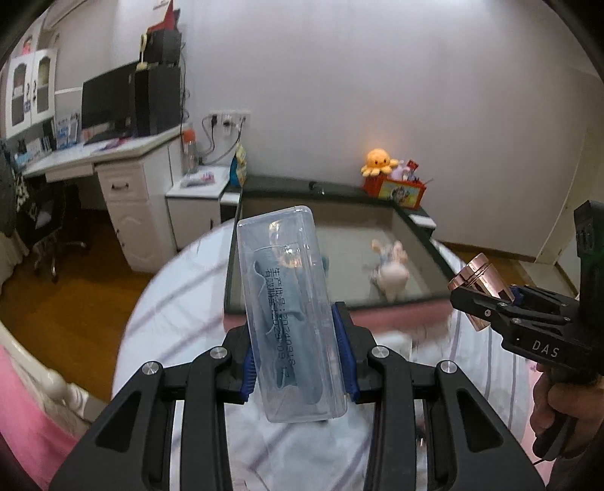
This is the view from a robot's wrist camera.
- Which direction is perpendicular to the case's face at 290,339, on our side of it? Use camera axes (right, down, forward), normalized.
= [0.03, -0.32, -0.95]
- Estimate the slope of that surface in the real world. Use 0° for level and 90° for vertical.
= 35 deg
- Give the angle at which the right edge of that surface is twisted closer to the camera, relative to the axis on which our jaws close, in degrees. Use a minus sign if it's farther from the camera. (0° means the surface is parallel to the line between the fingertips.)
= 0
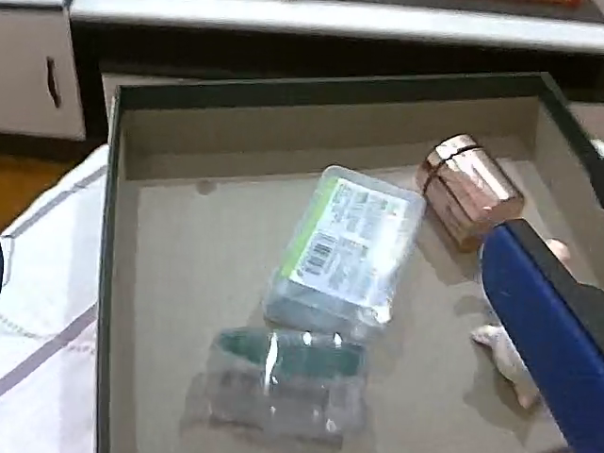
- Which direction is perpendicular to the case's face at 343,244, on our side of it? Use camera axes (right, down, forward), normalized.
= [0.12, -0.60, -0.79]
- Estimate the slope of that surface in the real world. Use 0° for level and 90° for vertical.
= 1 deg
